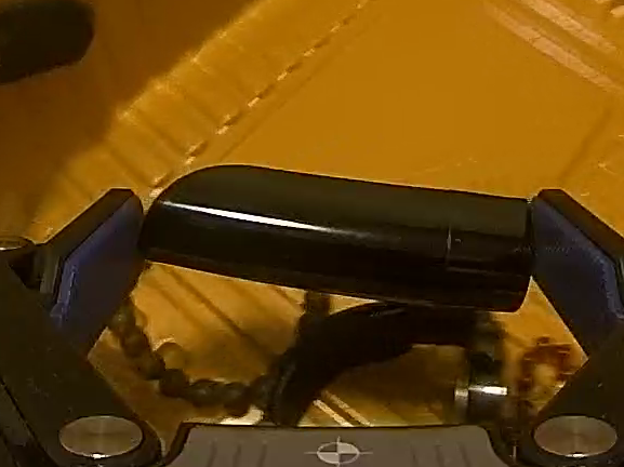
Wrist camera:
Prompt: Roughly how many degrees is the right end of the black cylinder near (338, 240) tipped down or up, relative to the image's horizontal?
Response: 8 degrees down

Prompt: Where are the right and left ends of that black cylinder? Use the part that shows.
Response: (532, 264) and (146, 207)

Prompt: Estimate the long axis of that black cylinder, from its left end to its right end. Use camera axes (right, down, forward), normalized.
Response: (0.99, 0.15, -0.01)

